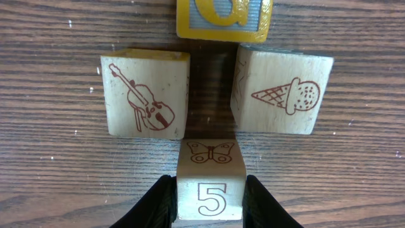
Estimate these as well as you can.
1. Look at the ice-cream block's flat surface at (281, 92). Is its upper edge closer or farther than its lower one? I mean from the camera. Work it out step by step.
Normal (right, down, forward): [0.00, 0.38, -0.93]
Result: Closer
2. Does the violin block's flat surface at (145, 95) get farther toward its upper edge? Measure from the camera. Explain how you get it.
Normal (right, down, forward): [0.02, 0.37, -0.93]
Result: No
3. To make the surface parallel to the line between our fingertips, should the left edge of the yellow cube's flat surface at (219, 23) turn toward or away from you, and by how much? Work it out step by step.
Normal (right, down, forward): [0.01, 0.37, -0.93]
Line between the fingertips: [1.00, 0.01, 0.00]
Result: Turn it away from me by 1°
